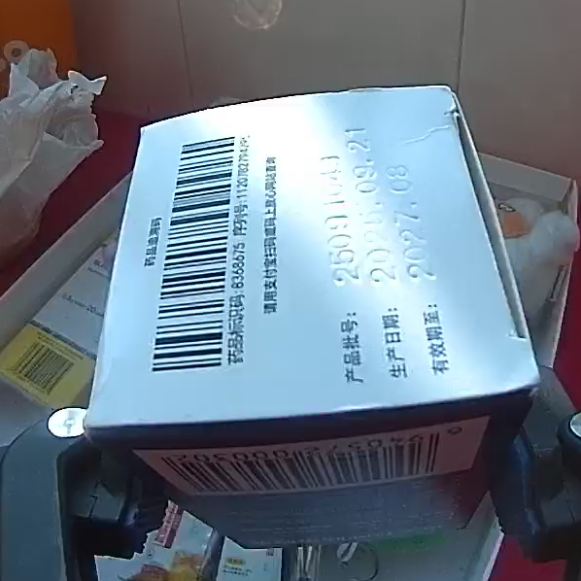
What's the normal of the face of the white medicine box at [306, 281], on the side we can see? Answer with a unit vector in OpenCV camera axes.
[-0.18, -0.53, -0.83]

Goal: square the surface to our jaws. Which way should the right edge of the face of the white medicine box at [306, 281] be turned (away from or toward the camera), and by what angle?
Turn it 8° away from the camera

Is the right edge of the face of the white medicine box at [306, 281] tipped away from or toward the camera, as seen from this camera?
Toward

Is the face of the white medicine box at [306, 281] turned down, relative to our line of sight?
No

